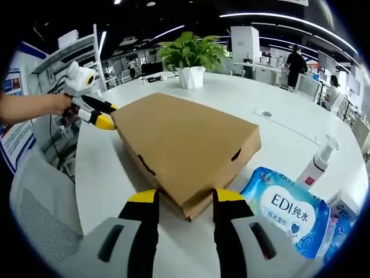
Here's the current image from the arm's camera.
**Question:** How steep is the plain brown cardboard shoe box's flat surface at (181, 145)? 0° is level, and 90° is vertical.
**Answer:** 2°.

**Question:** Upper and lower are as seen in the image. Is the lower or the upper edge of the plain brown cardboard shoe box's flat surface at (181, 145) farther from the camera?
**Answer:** The upper edge.

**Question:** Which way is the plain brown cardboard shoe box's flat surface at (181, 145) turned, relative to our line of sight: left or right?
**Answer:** Left.

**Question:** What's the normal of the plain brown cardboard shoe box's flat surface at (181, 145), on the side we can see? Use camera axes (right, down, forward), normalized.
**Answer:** x=-0.14, y=-0.76, z=-0.63

